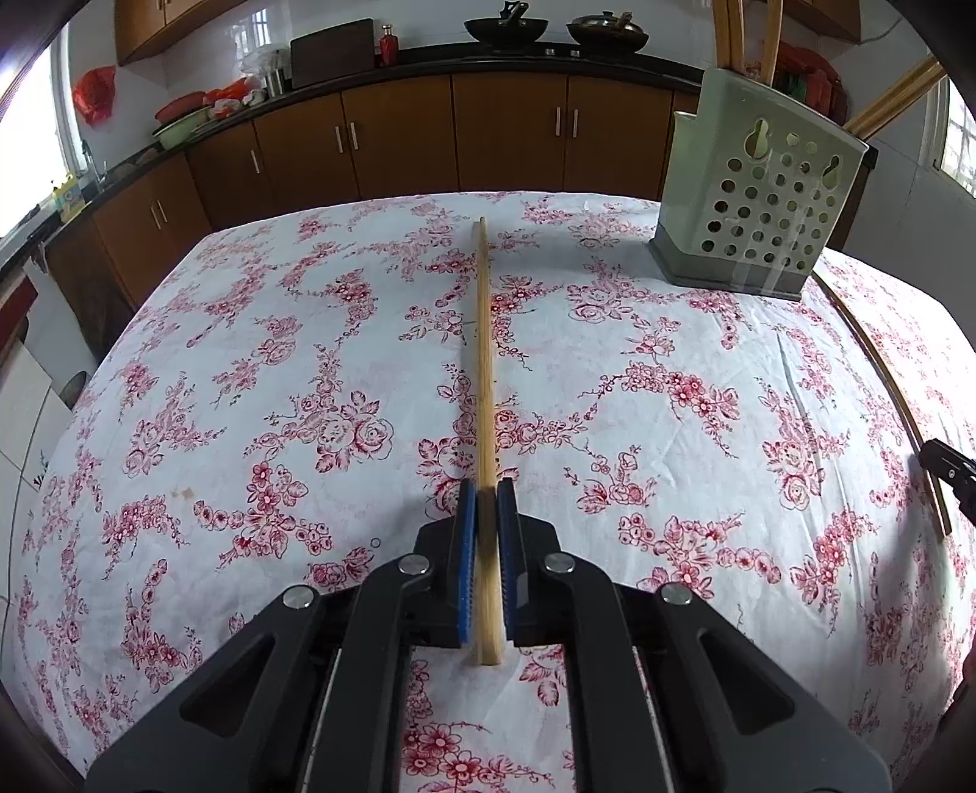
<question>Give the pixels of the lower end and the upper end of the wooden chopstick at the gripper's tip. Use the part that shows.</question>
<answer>[489, 665] and [482, 216]</answer>
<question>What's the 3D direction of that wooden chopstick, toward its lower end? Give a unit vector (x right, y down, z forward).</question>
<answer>x=0.02, y=0.78, z=-0.62</answer>
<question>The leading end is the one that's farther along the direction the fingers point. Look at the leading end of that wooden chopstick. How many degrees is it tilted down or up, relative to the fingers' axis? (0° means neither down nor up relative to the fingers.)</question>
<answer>36° up</answer>
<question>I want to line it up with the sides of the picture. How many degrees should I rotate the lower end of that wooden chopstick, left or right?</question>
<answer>Turn it 1° left</answer>
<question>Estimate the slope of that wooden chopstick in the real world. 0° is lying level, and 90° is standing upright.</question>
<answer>0°</answer>
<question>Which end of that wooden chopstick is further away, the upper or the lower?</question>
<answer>Upper</answer>
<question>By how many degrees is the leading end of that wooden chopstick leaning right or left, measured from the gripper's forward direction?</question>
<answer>1° left</answer>
